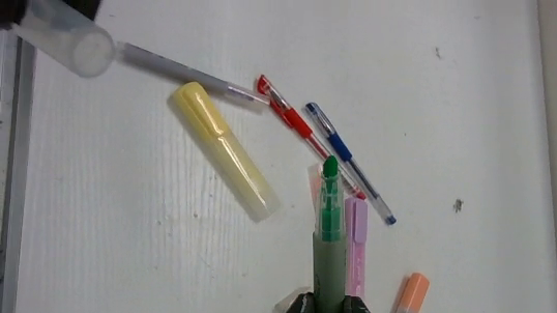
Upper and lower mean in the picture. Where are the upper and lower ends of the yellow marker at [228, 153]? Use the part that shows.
[183, 85] and [269, 215]
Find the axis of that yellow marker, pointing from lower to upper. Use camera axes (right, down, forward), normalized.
[-0.52, -0.84, -0.11]
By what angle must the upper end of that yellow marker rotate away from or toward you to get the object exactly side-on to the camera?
Turn it 3 degrees away from me.
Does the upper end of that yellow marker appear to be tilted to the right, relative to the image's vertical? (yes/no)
No.
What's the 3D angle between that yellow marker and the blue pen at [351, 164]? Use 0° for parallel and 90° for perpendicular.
6 degrees.
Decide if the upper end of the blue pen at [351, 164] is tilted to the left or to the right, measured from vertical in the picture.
Left.
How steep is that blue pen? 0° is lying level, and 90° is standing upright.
2 degrees.
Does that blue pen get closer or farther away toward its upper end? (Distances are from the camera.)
Closer.
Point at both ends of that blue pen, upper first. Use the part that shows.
[309, 102] and [392, 224]
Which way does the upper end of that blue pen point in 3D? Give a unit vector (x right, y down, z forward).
[-0.60, -0.79, -0.14]
